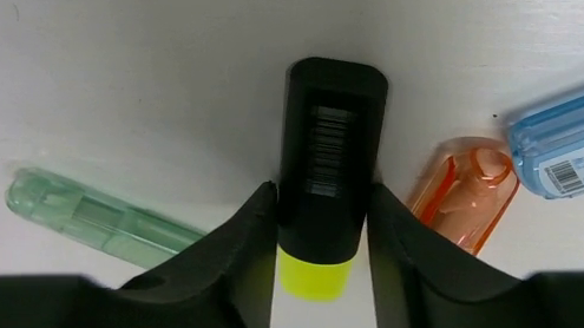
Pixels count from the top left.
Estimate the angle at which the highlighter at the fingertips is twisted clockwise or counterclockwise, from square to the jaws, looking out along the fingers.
6 degrees clockwise
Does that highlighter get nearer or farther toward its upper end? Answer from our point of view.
nearer
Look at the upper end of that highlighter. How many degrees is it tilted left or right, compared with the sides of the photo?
8 degrees right
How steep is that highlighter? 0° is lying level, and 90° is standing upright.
9 degrees
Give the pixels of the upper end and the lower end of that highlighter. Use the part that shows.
(x=342, y=61) and (x=310, y=299)
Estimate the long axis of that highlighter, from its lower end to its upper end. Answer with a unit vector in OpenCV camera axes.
[0.05, -0.73, -0.68]
